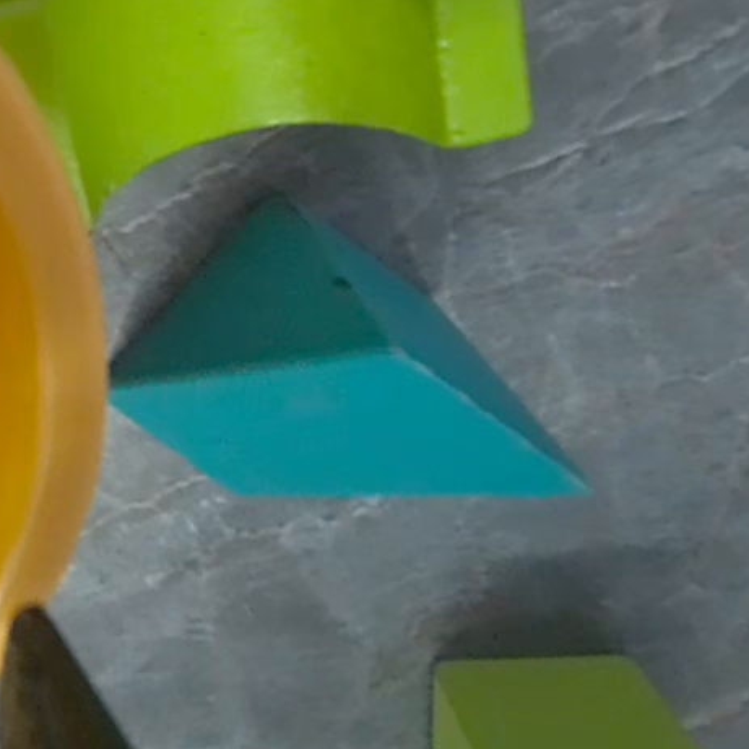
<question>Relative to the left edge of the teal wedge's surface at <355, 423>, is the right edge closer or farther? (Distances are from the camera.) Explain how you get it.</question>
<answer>Normal (right, down, forward): (-0.24, 0.85, -0.47)
Result: Closer.</answer>
